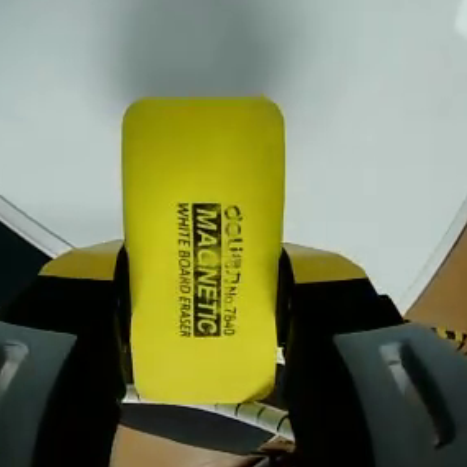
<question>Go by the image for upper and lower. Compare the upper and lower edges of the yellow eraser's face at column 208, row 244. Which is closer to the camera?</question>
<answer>Upper</answer>
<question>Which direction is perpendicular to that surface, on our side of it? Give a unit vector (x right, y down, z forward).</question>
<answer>(0.13, 0.15, -0.98)</answer>
